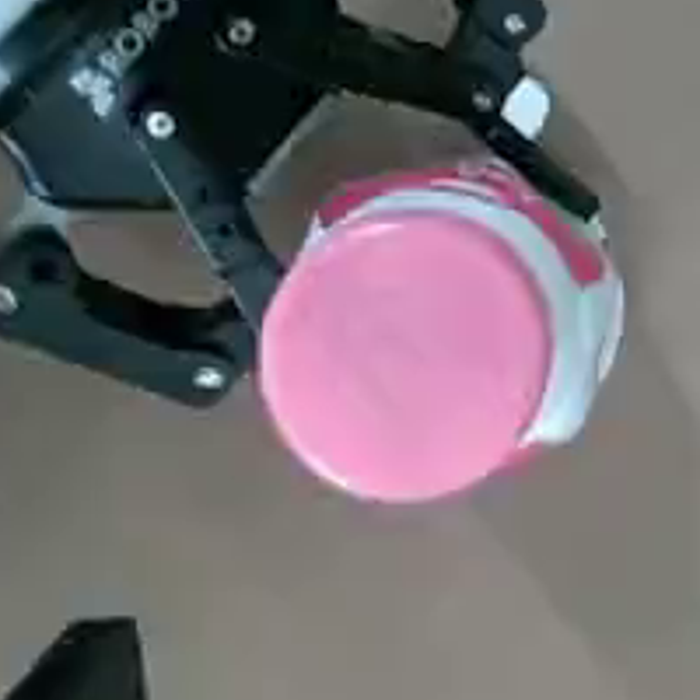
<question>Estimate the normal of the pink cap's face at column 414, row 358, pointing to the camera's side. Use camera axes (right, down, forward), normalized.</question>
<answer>x=-0.17, y=0.14, z=-0.98</answer>
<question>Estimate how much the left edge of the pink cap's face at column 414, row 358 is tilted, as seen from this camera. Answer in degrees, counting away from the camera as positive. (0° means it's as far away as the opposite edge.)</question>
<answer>7</answer>
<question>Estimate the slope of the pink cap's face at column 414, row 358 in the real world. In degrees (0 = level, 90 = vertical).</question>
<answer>2 degrees</answer>
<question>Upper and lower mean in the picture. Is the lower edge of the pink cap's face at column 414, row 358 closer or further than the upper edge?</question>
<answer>further</answer>
